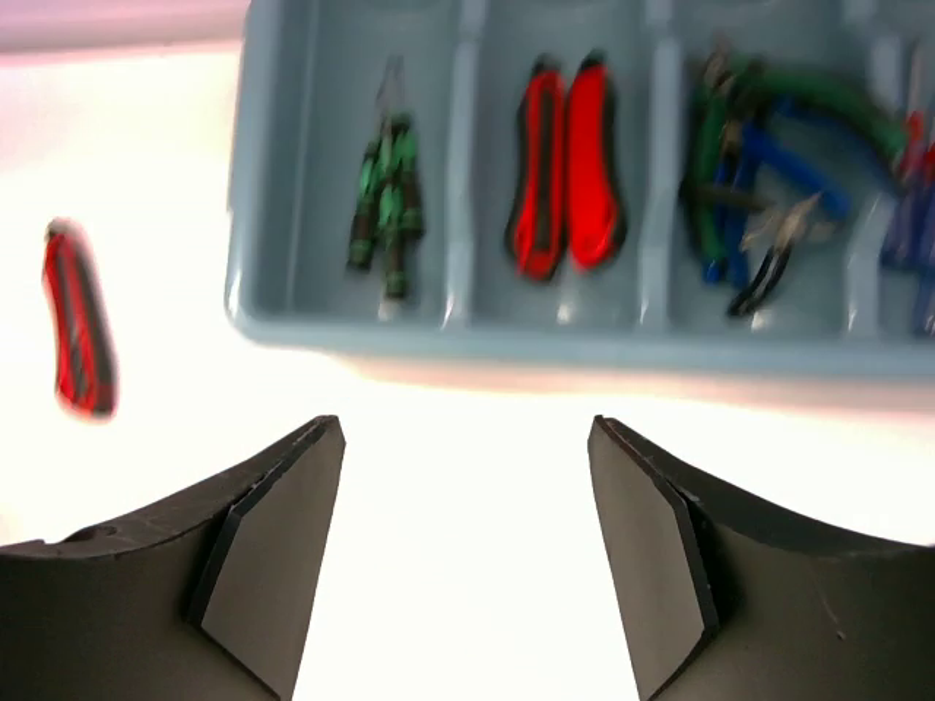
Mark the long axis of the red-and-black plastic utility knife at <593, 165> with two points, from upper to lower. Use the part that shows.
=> <587, 52> and <598, 267>
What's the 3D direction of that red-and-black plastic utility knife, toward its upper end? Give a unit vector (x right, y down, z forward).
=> x=0.00, y=-0.98, z=0.20
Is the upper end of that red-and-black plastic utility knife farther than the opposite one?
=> Yes.
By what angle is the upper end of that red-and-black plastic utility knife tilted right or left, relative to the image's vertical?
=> Left by 3 deg.
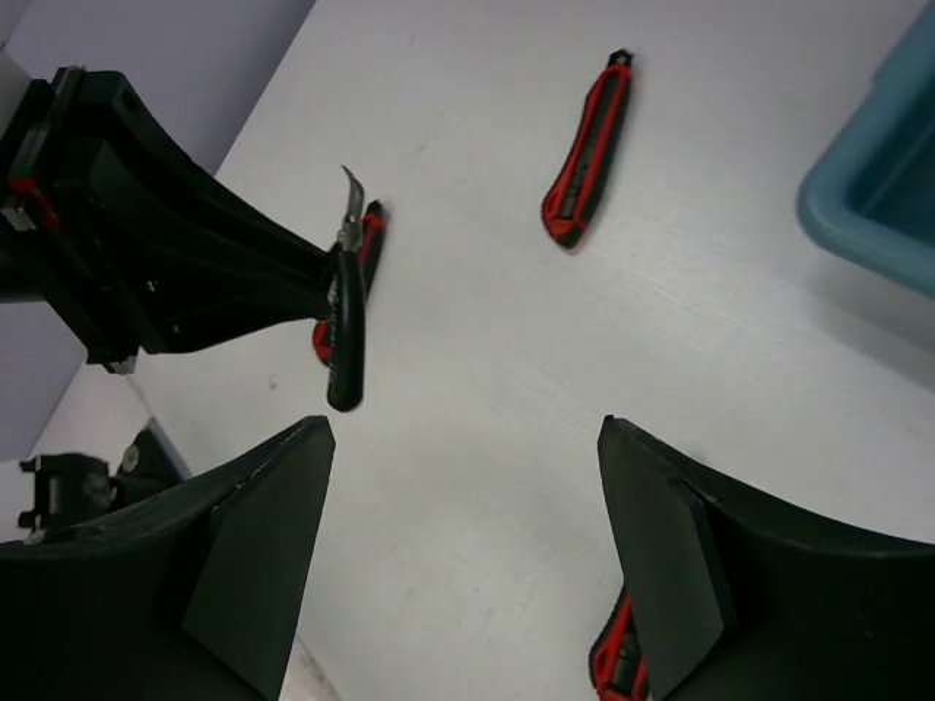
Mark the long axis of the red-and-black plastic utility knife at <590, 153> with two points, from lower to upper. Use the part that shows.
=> <558, 245> and <625, 50>
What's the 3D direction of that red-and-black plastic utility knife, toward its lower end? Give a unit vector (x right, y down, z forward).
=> x=-0.33, y=0.94, z=-0.06
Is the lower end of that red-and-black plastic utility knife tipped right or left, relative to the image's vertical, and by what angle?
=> Left by 19 deg.
